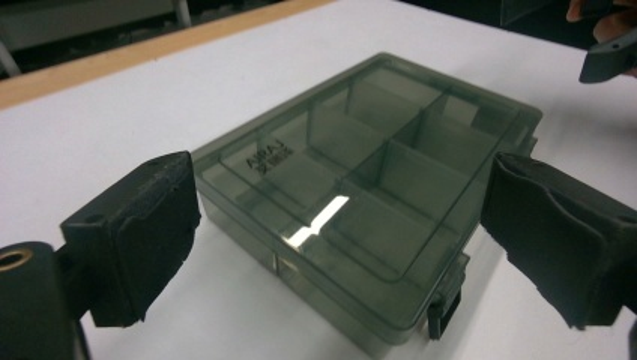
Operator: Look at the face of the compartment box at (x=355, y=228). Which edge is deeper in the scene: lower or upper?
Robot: upper
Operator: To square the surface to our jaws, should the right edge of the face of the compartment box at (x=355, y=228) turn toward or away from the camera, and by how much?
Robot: turn it toward the camera by 5 deg
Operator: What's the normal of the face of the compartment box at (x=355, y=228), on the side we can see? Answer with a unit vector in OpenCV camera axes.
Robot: (0.08, -0.75, -0.66)
